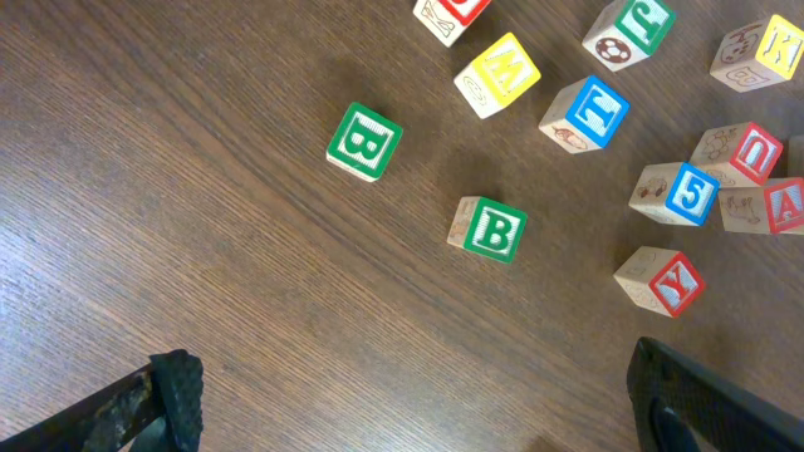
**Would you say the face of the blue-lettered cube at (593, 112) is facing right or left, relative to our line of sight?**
right

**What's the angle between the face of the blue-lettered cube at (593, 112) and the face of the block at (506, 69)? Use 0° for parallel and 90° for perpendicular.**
3 degrees

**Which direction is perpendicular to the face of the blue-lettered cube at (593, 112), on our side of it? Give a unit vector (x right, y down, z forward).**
(0.17, 0.07, -0.98)

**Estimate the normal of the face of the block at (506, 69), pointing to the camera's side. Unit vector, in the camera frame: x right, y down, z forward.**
(0.14, 0.11, -0.98)

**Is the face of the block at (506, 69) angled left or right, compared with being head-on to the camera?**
right

